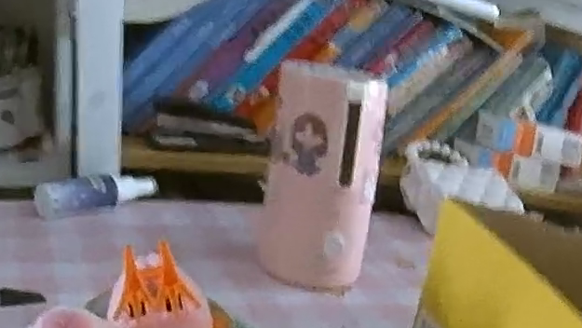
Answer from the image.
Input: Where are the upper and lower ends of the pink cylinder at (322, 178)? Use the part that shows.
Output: (338, 67) and (301, 289)
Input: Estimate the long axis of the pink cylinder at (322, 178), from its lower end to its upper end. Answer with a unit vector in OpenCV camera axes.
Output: (0.16, -0.96, -0.24)
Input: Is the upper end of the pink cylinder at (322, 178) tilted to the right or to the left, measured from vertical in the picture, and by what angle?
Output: 9° right
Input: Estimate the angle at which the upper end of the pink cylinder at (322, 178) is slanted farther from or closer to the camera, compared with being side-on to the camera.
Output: 15° closer
